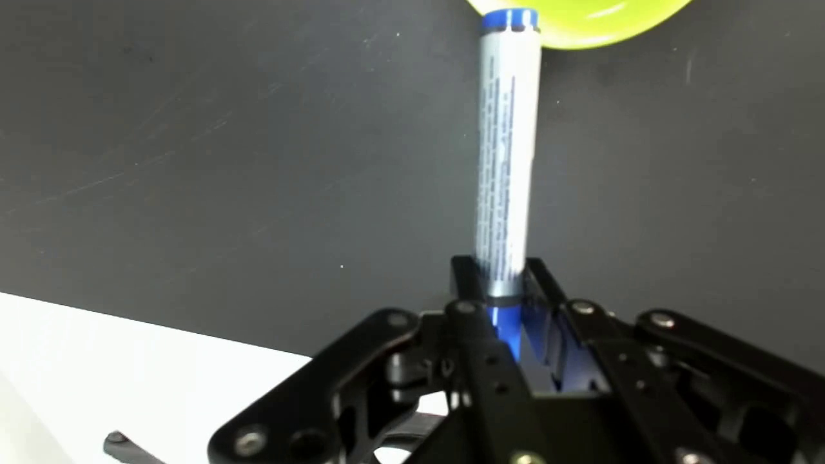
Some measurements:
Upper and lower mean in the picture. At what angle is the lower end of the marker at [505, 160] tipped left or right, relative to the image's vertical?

3° left

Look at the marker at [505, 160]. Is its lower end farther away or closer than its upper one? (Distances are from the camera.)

farther away

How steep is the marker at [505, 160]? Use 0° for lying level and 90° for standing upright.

20°

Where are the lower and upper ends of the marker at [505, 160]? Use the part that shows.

[498, 297] and [513, 8]

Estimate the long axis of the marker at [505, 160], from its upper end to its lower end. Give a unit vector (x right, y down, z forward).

x=0.01, y=0.95, z=0.30

